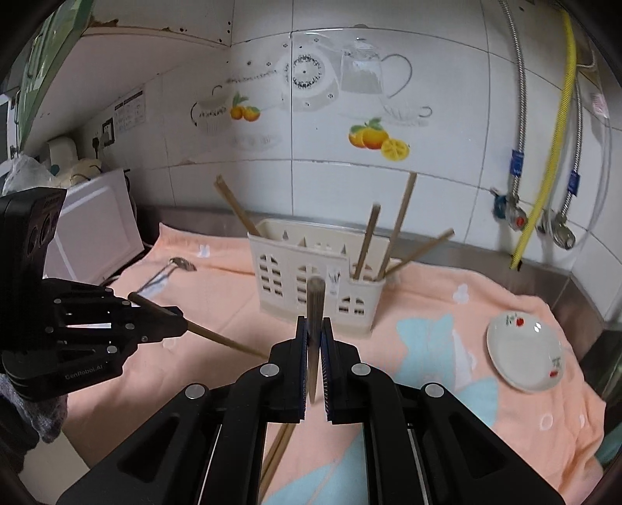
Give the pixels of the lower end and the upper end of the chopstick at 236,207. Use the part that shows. 258,237 and 215,177
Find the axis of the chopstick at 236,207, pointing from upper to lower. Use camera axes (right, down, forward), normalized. (0.39, 0.67, 0.63)
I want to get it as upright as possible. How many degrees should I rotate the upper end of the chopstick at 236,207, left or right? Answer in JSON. {"turn": "right", "degrees": 26}
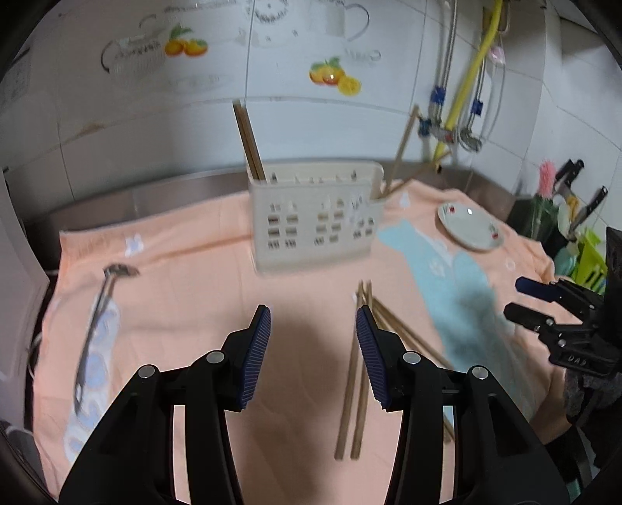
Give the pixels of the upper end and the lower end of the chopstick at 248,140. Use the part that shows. 237,99 and 260,181
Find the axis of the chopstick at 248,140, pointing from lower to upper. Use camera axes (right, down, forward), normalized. (-0.03, -0.42, -0.91)
